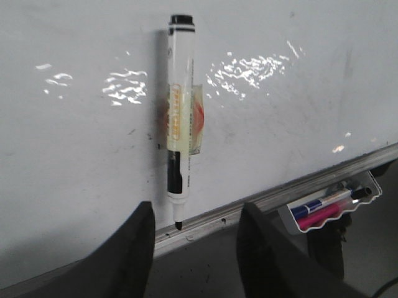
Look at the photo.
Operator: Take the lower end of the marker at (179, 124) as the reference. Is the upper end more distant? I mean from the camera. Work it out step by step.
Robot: Ends: upper (182, 14); lower (177, 230)
Axis, lower to upper (right, down, forward): [0.04, -0.96, -0.28]
Result: No
